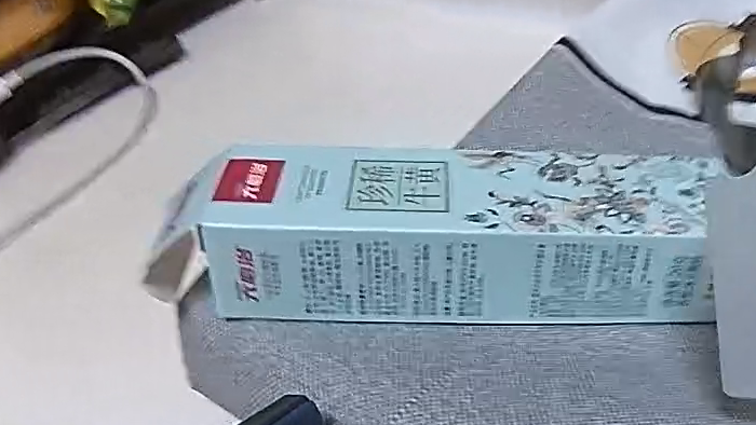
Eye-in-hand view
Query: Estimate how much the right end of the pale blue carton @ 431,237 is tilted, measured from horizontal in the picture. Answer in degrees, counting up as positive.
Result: 0
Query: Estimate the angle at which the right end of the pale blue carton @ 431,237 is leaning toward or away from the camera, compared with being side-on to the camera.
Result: 5 degrees toward the camera
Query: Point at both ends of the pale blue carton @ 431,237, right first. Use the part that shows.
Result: 718,236 and 146,235
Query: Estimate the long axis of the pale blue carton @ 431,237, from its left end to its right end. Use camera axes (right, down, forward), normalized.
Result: (0.99, 0.00, -0.14)
